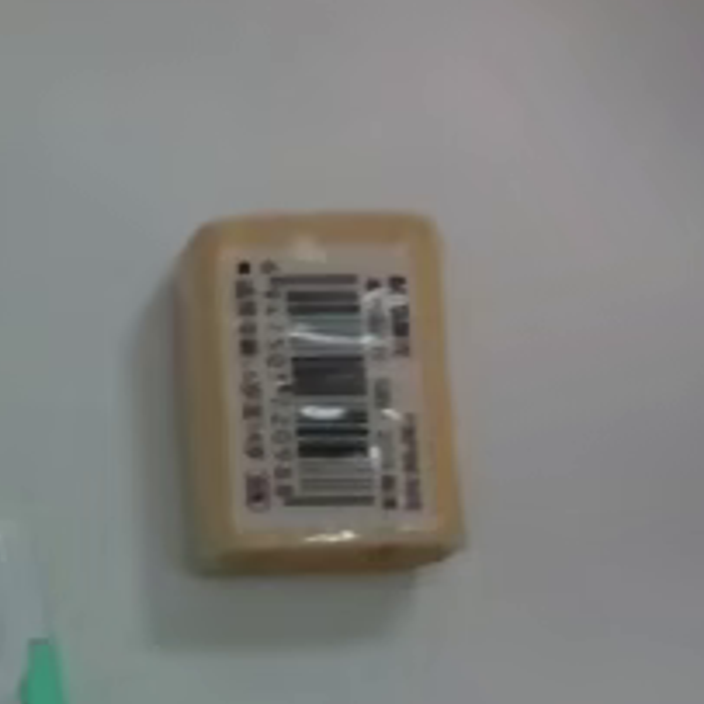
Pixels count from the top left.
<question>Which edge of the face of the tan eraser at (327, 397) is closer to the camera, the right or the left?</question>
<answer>left</answer>
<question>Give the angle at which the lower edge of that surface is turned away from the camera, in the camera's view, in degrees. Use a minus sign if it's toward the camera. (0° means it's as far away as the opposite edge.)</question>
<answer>-18</answer>
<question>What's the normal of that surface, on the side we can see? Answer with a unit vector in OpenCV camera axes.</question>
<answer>x=0.31, y=-0.32, z=-0.90</answer>
